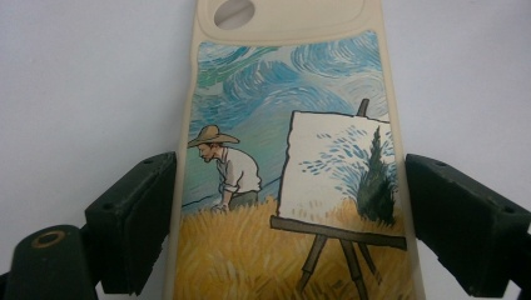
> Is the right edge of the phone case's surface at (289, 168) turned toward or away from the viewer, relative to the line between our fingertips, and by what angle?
1 deg toward the viewer
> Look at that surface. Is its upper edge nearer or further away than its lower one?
further away
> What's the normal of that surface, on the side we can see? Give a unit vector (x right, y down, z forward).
(-0.02, -0.34, -0.94)
